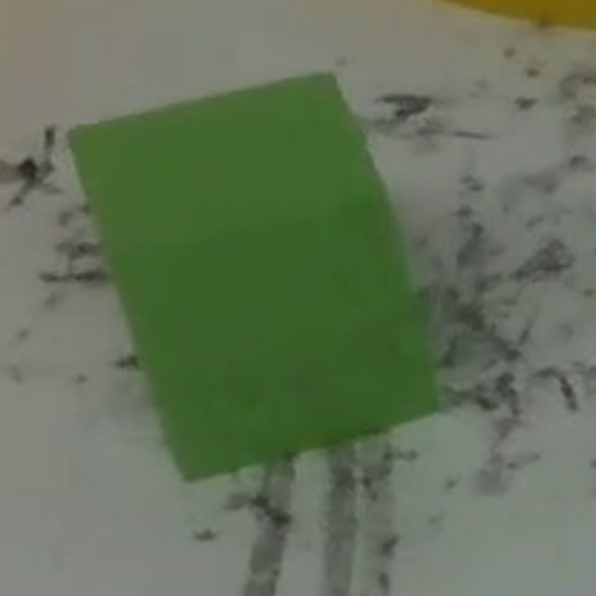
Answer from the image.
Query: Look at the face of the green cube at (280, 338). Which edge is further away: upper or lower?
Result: The lower edge
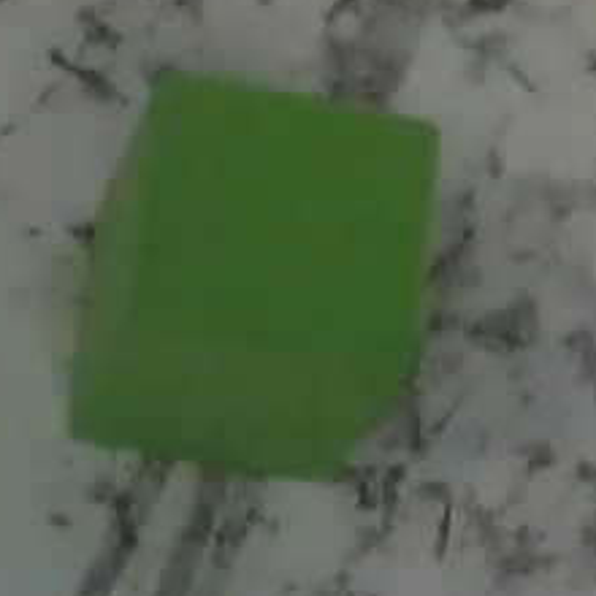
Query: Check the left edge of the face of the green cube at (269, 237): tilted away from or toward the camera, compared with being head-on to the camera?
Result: Toward the camera
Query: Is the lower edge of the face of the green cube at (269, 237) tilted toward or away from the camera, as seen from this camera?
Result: Toward the camera
